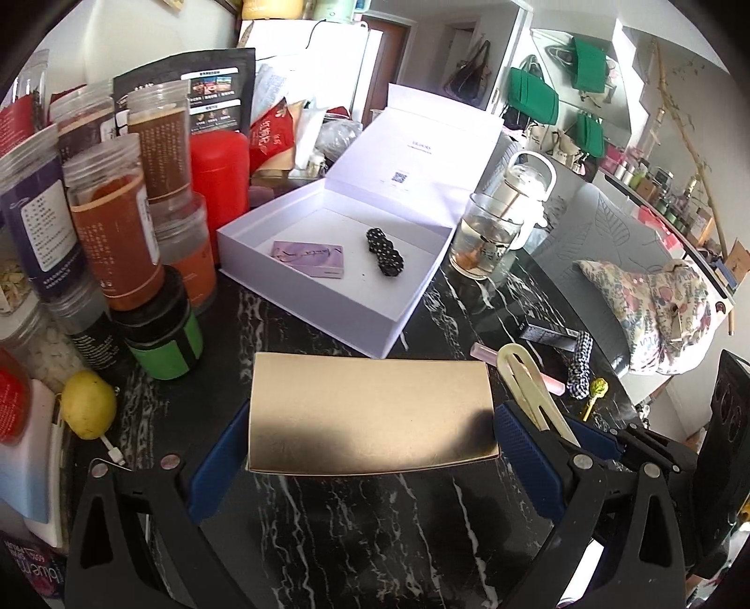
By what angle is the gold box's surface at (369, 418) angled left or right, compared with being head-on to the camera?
Right by 14 deg.
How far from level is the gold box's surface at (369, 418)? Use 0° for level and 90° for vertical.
16 deg.
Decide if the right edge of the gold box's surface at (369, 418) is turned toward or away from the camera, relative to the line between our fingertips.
Away from the camera.
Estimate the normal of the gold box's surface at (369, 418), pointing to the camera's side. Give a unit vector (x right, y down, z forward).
x=0.25, y=-0.47, z=-0.84
